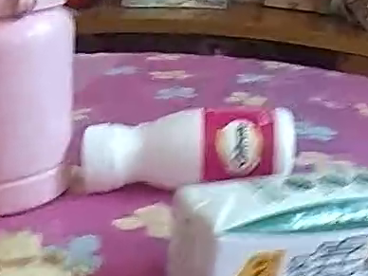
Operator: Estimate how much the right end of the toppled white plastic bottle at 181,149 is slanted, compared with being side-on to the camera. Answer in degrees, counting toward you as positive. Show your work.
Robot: Ends: right 295,139; left 68,169
Axis, left to right (right, down, forward): (0.99, -0.11, -0.12)
Result: 7
